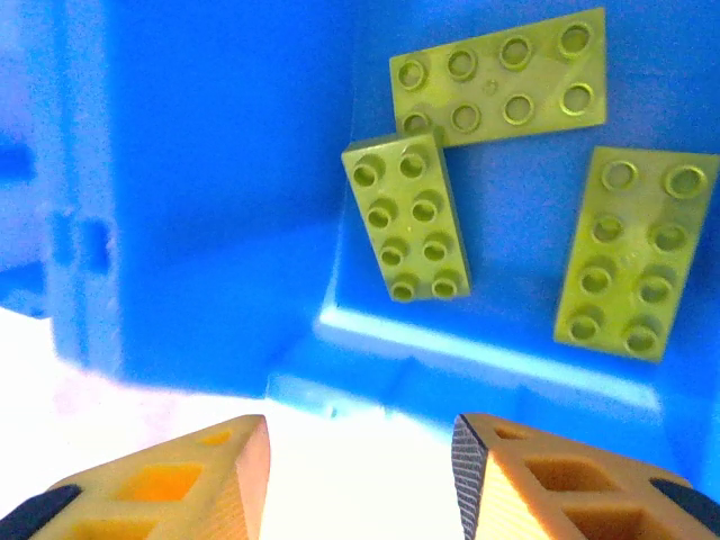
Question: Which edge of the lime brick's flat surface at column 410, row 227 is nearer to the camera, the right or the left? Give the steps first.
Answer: Normal (right, down, forward): [-0.30, 0.52, -0.80]
Result: the right edge

